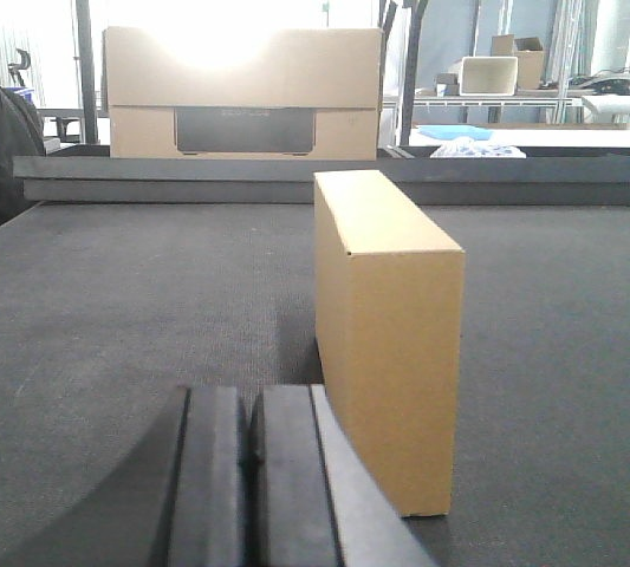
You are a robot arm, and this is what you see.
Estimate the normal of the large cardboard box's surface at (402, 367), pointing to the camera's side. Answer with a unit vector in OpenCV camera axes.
x=0.13, y=0.33, z=-0.93
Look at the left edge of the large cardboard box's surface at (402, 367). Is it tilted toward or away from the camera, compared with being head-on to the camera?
Toward.
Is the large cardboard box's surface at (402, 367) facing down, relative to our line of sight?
Yes.
